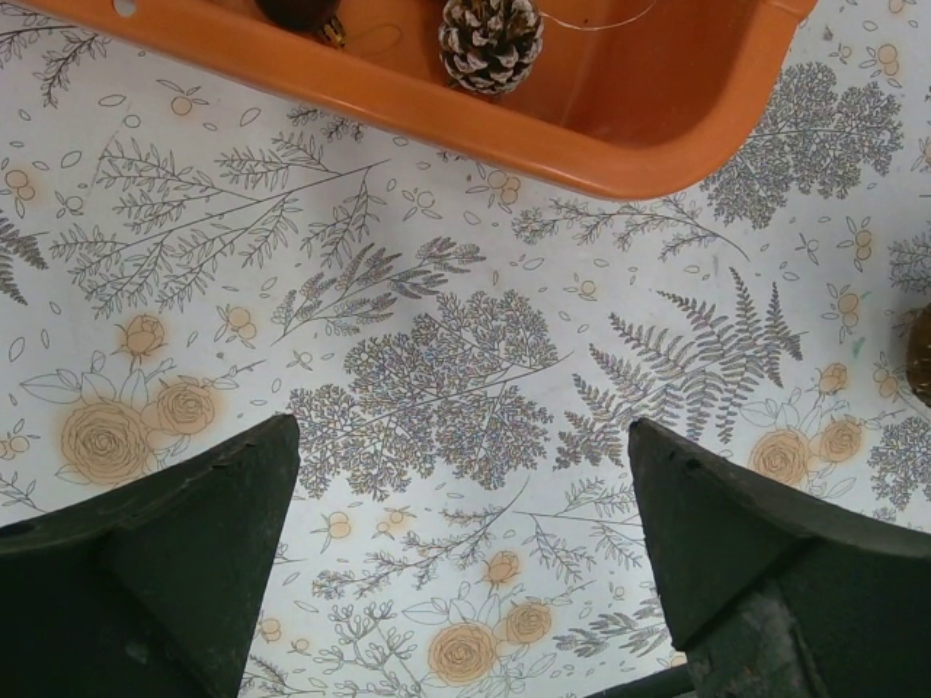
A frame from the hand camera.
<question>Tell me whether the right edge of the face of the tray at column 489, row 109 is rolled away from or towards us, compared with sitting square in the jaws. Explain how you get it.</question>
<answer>Normal (right, down, forward): [0.14, 0.15, -0.98]
Line between the fingertips: [1.00, 0.01, 0.00]
Result: away</answer>
